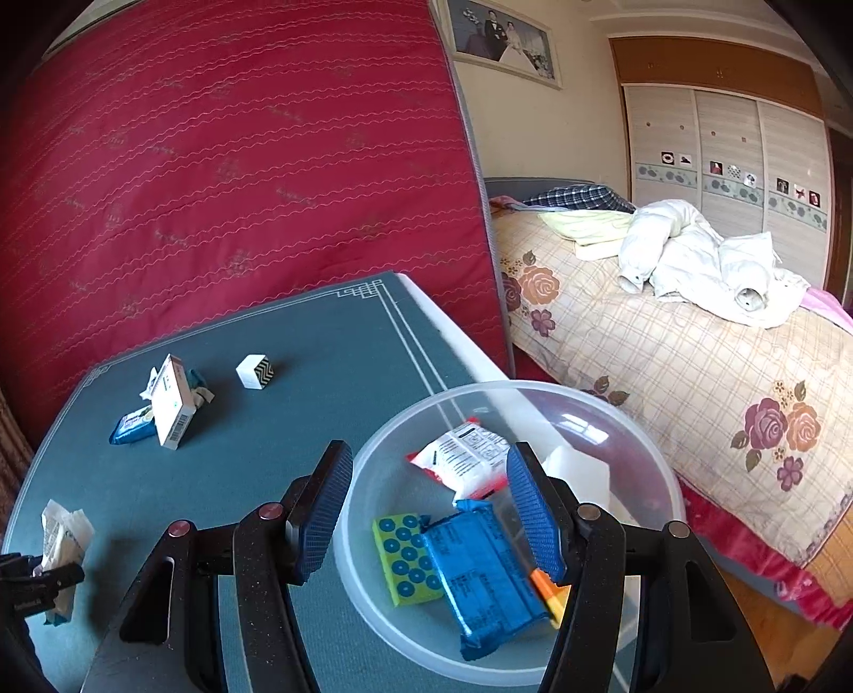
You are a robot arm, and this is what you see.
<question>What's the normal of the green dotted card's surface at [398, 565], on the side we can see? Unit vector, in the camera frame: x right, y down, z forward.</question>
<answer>x=0.14, y=-0.84, z=-0.53</answer>
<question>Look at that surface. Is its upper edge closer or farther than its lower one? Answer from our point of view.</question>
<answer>Farther.</answer>
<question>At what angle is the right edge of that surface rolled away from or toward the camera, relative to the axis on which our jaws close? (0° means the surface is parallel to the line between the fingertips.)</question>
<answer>8 degrees away.</answer>
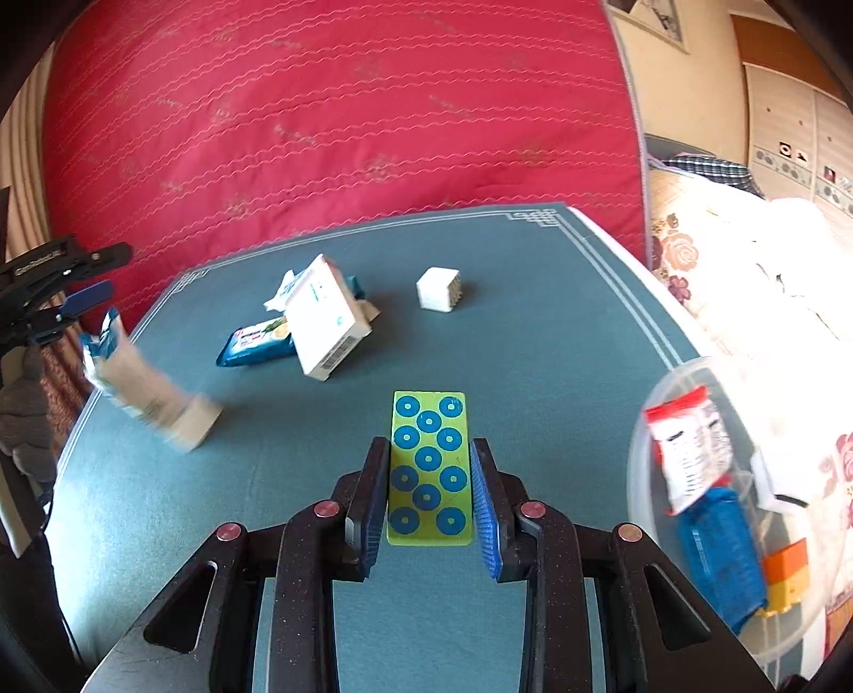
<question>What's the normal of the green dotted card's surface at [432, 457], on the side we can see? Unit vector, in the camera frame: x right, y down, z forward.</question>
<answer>x=0.04, y=-0.67, z=-0.74</answer>
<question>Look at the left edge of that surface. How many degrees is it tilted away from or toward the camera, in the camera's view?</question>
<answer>3 degrees toward.</answer>
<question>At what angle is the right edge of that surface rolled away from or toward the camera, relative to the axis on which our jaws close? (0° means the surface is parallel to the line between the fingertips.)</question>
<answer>2 degrees away.</answer>
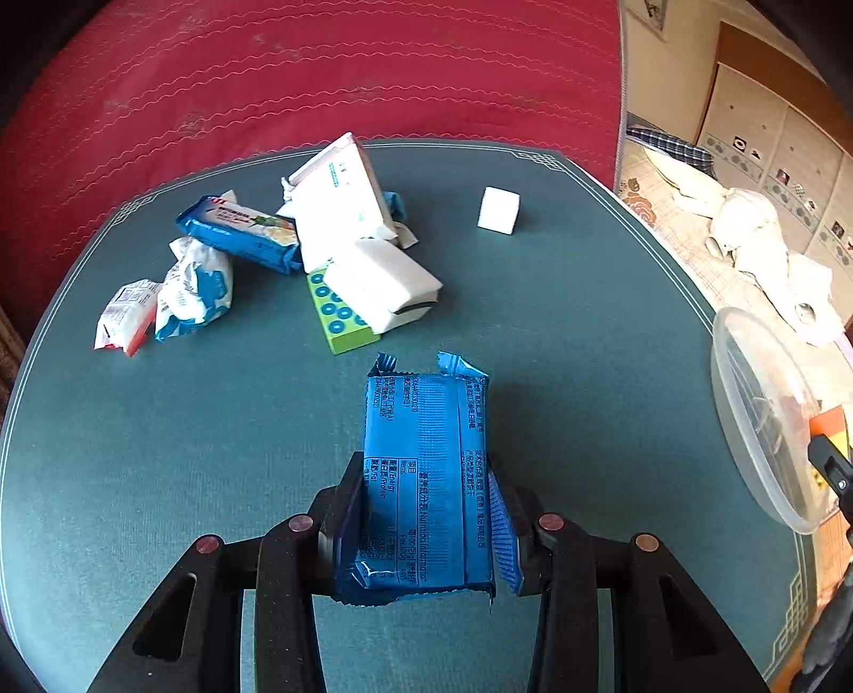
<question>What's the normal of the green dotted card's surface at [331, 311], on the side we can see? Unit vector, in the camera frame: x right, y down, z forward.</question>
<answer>x=0.07, y=-0.60, z=-0.80</answer>
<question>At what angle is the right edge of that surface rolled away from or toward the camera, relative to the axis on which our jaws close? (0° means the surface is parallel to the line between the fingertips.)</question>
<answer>3 degrees away.</answer>
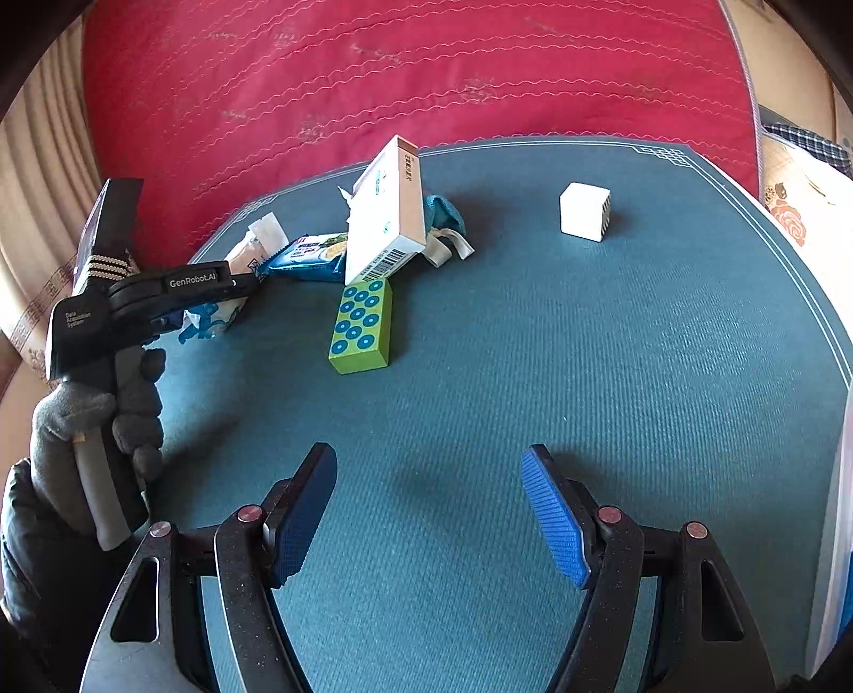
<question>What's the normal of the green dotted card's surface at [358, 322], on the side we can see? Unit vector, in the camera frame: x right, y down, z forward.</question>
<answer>x=-0.24, y=-0.64, z=-0.73</answer>
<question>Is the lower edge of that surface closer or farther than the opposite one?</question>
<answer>Closer.</answer>
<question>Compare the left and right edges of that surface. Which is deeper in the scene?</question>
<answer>Left.</answer>
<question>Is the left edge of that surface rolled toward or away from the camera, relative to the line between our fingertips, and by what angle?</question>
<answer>14 degrees away.</answer>
